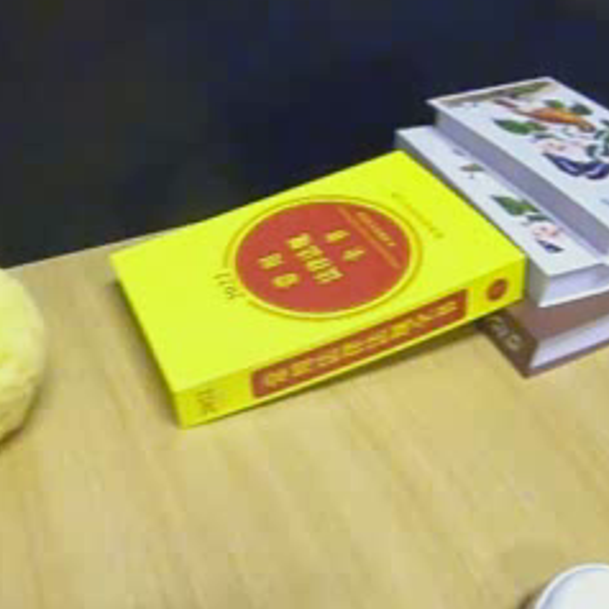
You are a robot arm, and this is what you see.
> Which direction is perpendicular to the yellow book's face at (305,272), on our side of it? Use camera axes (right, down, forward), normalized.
[-0.05, -0.71, -0.70]
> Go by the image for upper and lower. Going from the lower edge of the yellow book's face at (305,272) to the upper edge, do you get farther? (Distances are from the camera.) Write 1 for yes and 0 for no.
1
